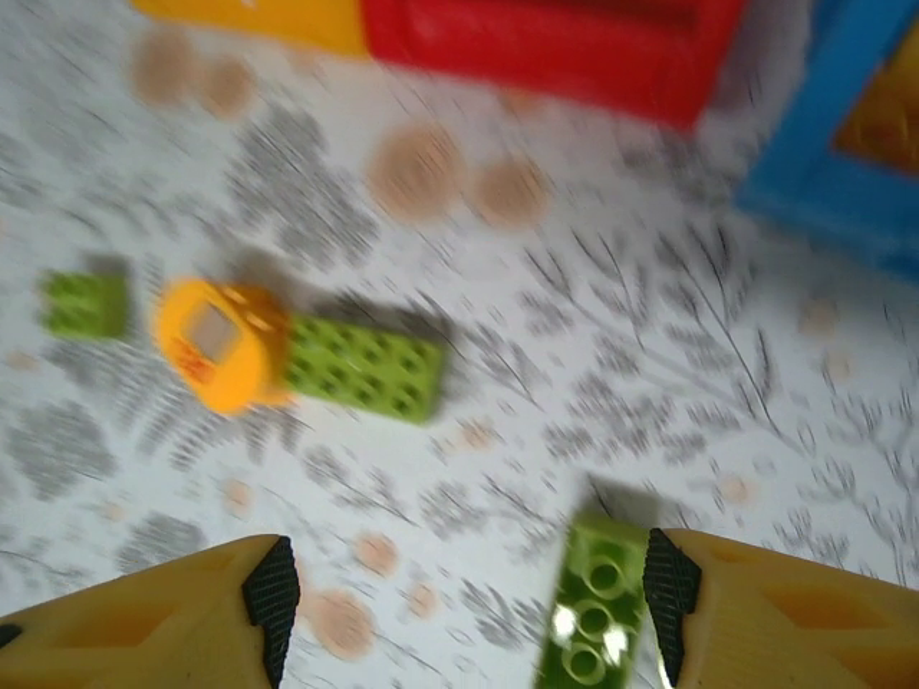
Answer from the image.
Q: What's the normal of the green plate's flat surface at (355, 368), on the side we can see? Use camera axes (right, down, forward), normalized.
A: [-0.29, -0.01, -0.96]
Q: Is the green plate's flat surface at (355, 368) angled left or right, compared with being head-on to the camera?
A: left
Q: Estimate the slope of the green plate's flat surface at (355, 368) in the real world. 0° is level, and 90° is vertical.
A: 1 degree
